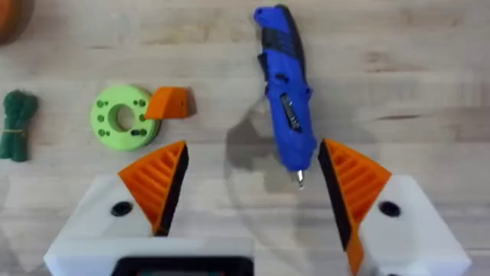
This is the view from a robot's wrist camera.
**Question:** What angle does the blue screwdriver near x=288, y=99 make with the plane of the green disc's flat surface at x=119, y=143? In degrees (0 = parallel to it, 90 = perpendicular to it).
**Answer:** 3°.

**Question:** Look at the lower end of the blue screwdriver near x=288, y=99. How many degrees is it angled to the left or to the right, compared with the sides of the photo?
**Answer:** Right by 8°.

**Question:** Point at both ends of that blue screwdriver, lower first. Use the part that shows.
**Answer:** x=300, y=189 and x=276, y=3

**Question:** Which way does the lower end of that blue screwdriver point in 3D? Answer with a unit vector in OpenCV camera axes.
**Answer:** (0.13, 0.99, 0.01)

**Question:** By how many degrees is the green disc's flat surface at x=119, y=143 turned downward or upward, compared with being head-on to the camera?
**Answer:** Down by 6°.

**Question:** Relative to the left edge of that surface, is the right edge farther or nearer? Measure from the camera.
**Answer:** Nearer.

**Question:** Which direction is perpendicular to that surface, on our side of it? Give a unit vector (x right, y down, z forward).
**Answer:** (-0.11, 0.07, -0.99)

